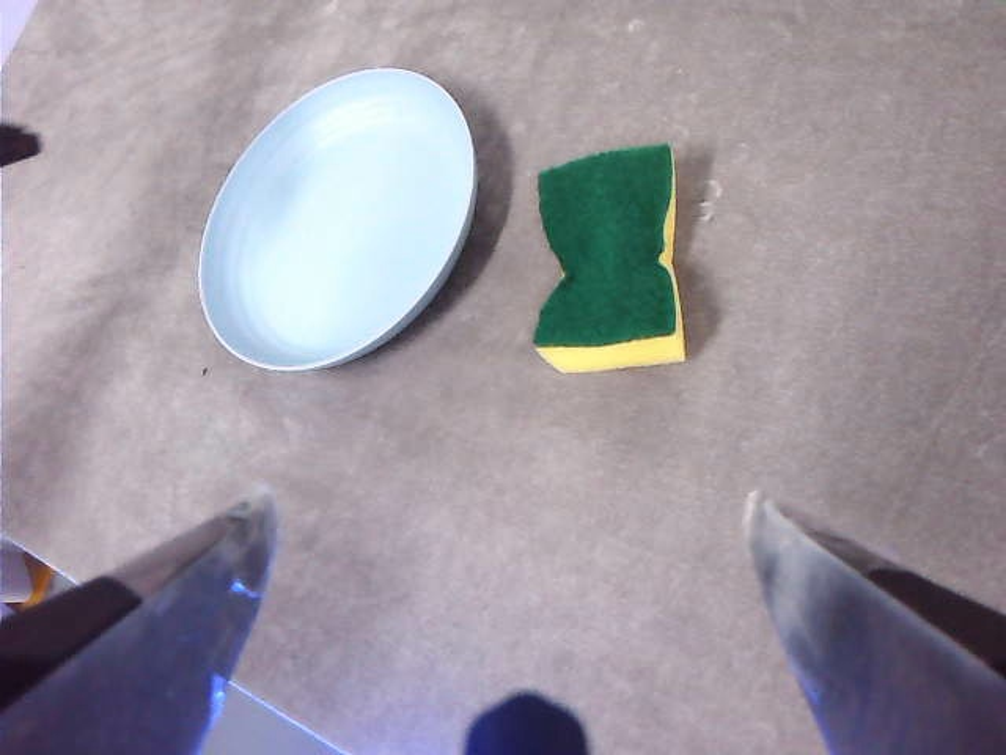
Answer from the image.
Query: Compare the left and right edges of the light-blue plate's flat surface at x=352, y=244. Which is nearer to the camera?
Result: The right edge.
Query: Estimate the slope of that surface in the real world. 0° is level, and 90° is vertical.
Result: 0°.
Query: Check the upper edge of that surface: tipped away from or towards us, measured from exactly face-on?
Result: Away from us.
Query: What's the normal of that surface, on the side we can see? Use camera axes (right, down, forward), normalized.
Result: [-0.43, -0.30, -0.85]
